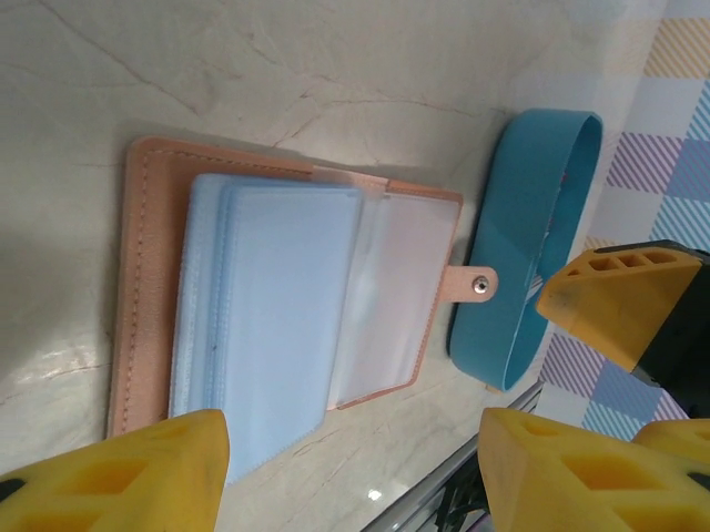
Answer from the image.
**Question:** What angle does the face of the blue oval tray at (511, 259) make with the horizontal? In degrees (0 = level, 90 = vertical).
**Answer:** 86 degrees

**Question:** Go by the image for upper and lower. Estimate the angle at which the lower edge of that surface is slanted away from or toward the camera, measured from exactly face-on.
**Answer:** 7 degrees away

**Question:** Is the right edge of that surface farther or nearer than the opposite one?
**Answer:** nearer

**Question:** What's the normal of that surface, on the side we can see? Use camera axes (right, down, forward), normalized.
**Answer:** [-0.66, 0.13, -0.74]

